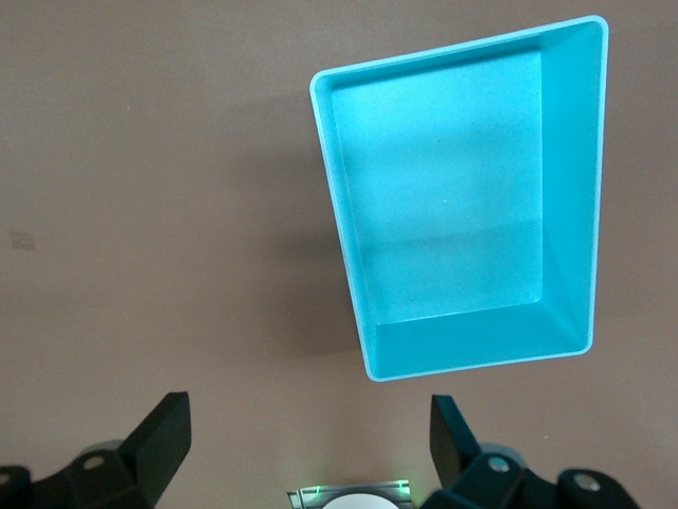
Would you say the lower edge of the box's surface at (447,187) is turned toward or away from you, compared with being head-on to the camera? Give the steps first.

Normal (right, down, forward): x=-0.04, y=0.37, z=-0.93
Result: away

